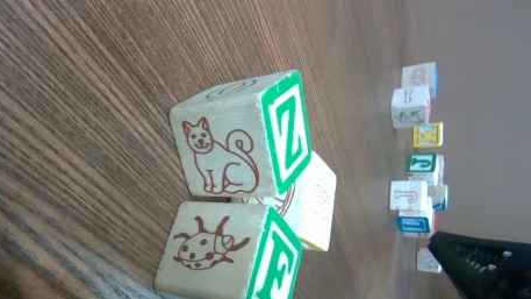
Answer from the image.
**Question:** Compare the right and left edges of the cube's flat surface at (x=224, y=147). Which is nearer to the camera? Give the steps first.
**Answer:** Normal (right, down, forward): (-0.40, 0.35, -0.85)
Result: right

